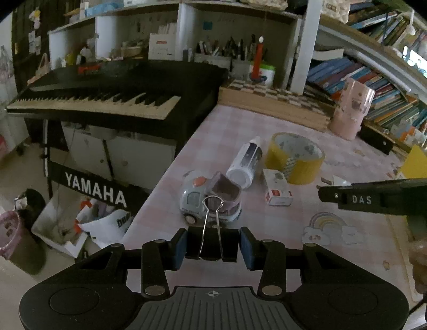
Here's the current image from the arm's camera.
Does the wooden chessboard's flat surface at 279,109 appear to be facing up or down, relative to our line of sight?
Down
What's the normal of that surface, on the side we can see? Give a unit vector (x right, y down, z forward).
(-0.24, 0.47, -0.85)
